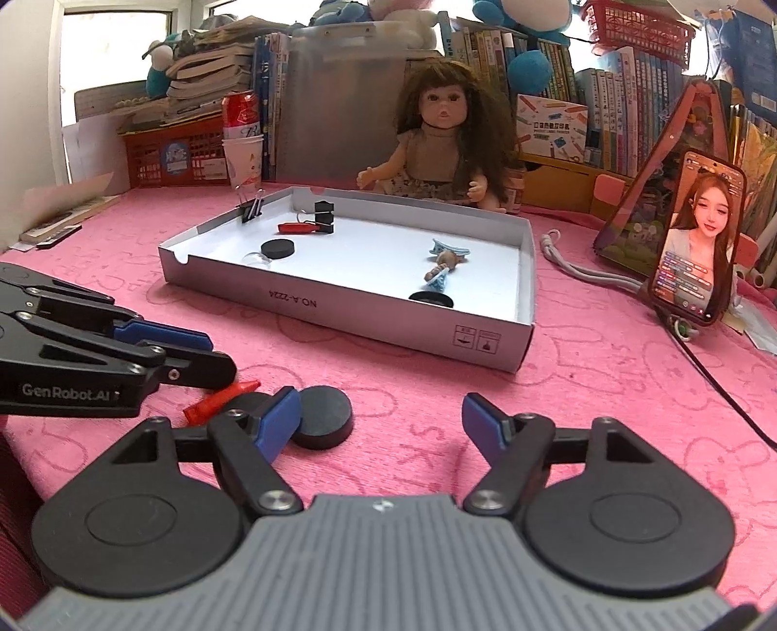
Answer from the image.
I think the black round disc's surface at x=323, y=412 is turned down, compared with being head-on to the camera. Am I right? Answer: No
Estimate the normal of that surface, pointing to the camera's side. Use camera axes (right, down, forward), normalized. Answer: [0.05, -0.84, -0.55]
